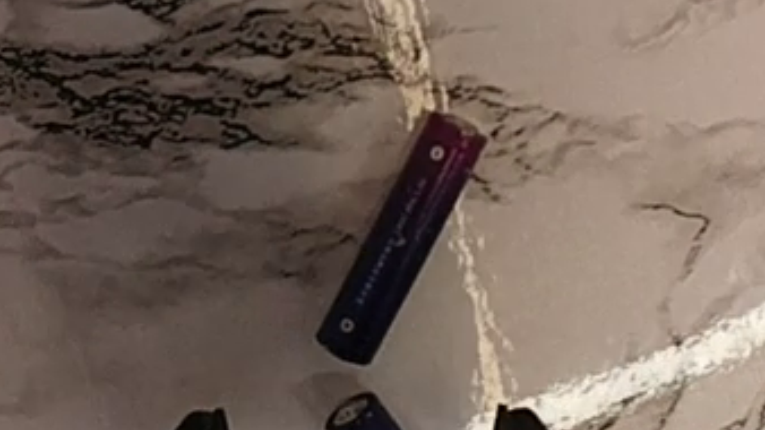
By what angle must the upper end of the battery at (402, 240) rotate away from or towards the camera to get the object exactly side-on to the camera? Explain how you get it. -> Ends: upper (464, 122); lower (337, 357)
Axis, lower to upper (right, down, forward): (0.46, -0.88, -0.12)
Result: turn it 8° away from the camera
